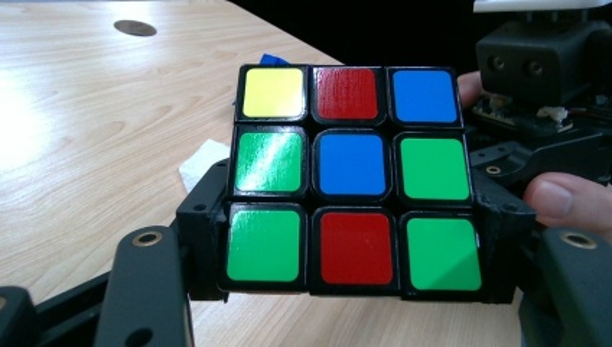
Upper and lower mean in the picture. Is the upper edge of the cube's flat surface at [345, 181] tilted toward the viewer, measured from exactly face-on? no
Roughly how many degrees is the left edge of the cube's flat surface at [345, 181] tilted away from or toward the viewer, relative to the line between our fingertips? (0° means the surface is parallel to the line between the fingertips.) away from the viewer by 3 degrees
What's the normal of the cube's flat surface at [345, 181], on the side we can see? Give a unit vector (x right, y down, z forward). x=-0.05, y=-0.30, z=-0.95
